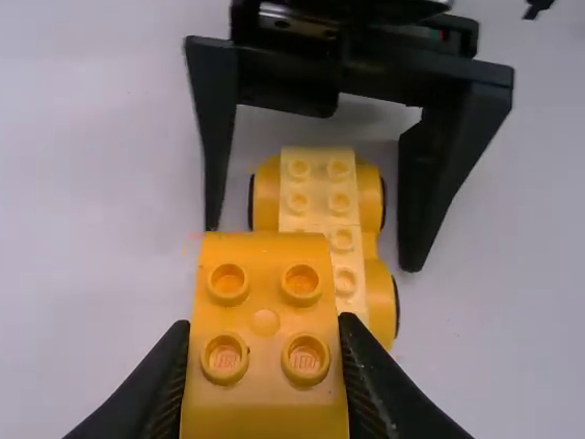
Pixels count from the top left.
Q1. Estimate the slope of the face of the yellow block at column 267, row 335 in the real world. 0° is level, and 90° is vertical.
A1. 5 degrees

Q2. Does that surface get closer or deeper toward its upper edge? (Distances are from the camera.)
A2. deeper

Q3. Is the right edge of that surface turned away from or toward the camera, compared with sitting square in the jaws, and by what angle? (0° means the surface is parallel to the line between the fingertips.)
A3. away by 1 degree

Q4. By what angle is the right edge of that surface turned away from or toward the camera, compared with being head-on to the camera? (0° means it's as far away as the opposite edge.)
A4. away by 1 degree

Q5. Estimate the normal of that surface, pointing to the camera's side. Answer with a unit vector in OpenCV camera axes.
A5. (0.07, -0.52, -0.85)

